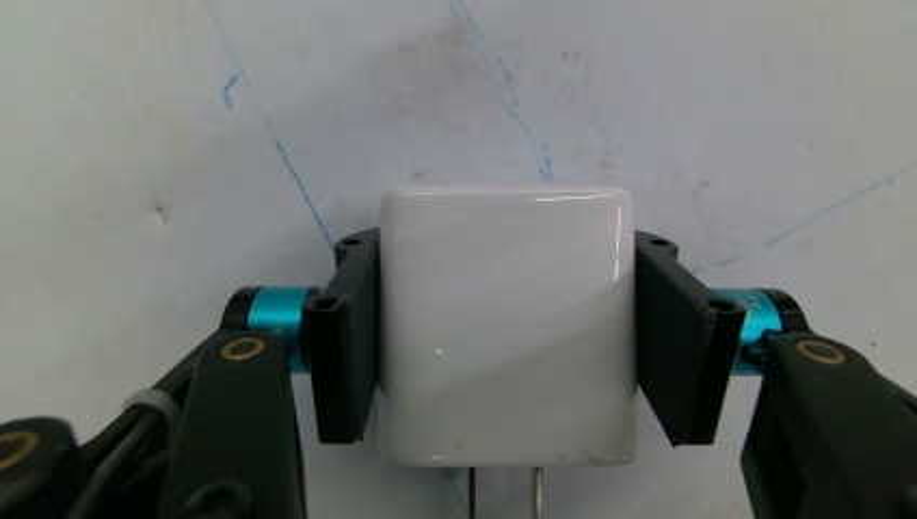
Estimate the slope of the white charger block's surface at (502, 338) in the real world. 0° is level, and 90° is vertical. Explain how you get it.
Normal (right, down, forward): x=-0.02, y=0.00, z=-1.00
Up: x=-0.01, y=-0.08, z=-1.00
Result: 5°
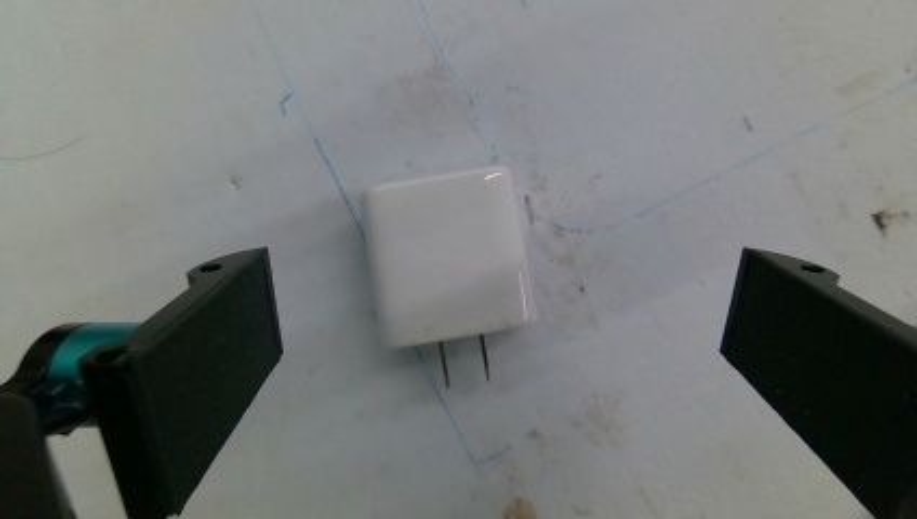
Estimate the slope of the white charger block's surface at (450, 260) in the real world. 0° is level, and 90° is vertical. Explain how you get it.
Normal (right, down, forward): x=-0.01, y=-0.11, z=-0.99
Up: x=0.01, y=-0.11, z=-0.99
Result: 1°
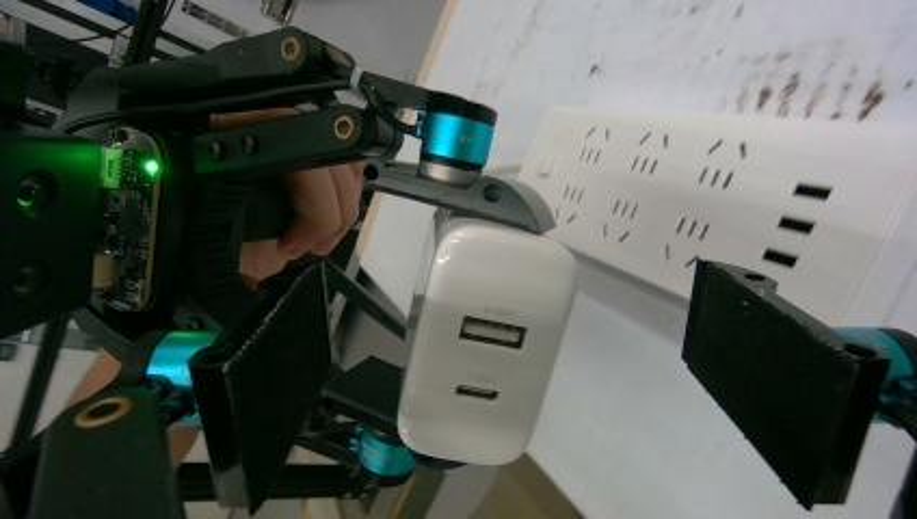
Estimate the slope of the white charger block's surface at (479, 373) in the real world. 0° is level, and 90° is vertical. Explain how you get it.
Normal (right, down, forward): x=-0.04, y=0.26, z=-0.97
Up: x=-0.80, y=-0.26, z=-0.54
Result: 61°
